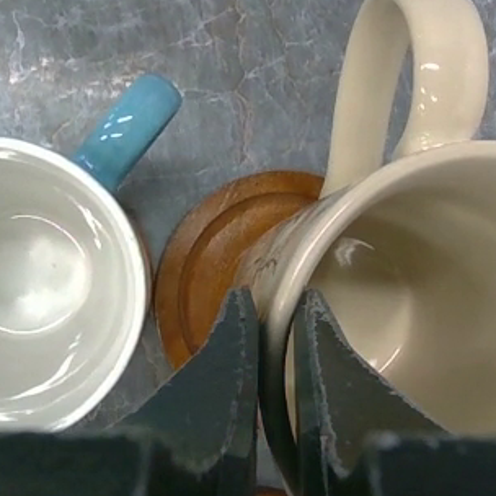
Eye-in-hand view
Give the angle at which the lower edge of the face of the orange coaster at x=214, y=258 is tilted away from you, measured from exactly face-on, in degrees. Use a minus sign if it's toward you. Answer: 3
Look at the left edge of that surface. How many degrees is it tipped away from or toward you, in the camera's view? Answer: 7° toward me
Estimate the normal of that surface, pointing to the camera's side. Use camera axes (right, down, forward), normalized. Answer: x=0.16, y=0.04, z=-0.99
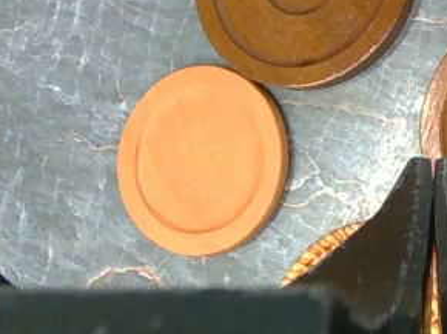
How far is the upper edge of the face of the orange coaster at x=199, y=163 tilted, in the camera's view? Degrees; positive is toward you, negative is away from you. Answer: -1
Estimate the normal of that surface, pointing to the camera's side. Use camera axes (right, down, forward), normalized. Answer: x=-0.53, y=-0.01, z=-0.85
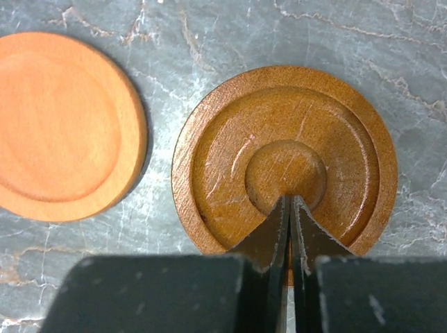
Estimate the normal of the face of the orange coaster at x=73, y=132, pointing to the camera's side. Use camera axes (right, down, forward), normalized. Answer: x=-0.21, y=0.14, z=-0.97
